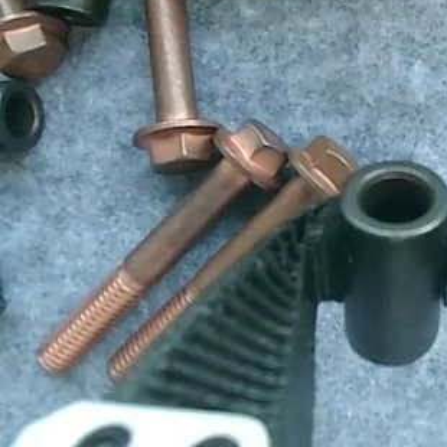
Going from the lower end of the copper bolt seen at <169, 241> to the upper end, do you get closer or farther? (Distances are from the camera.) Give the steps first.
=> Ends: upper <273, 133>; lower <45, 368>
Axis, lower to upper (right, down, forward): (0.64, -0.68, -0.35)
Result: closer
